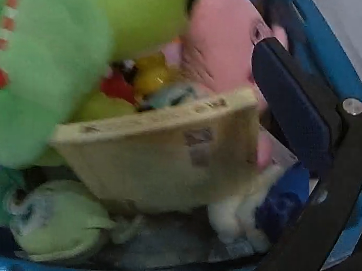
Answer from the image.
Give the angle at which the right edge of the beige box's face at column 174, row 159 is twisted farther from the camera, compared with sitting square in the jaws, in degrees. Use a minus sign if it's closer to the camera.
-5
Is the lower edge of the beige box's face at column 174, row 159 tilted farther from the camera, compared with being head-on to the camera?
Yes
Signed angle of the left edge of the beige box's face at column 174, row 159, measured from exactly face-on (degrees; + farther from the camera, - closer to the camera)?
-8
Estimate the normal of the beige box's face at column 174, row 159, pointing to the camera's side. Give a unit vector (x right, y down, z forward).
x=0.10, y=0.74, z=-0.66
